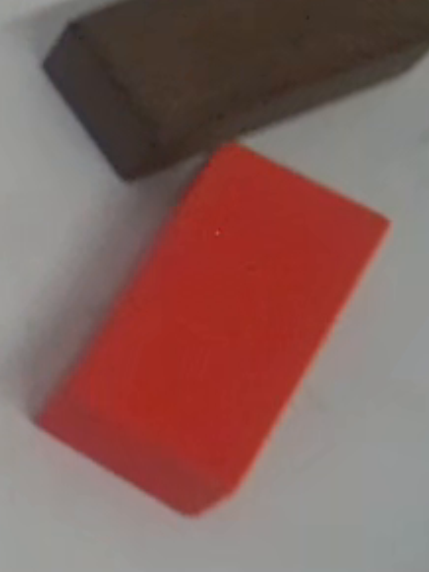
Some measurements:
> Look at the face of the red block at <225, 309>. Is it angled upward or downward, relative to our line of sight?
upward
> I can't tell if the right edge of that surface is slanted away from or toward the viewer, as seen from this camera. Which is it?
away from the viewer
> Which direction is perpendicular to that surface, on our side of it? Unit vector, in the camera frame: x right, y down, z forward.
[0.39, -0.45, -0.80]
